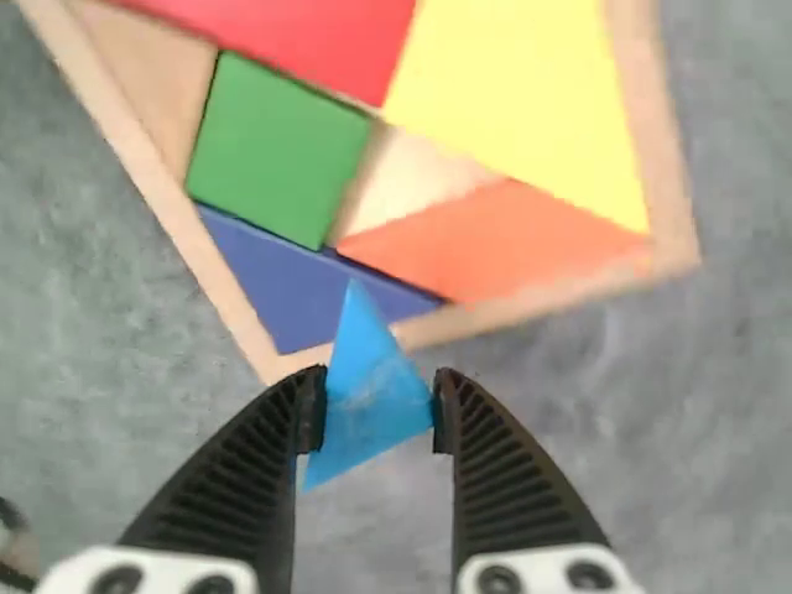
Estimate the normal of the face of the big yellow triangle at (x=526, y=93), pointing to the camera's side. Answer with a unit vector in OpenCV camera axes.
(-0.07, 0.46, -0.88)
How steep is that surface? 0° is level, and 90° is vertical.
0°
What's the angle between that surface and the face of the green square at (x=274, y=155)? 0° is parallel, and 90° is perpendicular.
2°
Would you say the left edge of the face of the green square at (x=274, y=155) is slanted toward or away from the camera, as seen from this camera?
away from the camera
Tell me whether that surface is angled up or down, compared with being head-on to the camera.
down
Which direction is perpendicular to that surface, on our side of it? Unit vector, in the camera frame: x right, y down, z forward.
(-0.10, 0.48, -0.87)
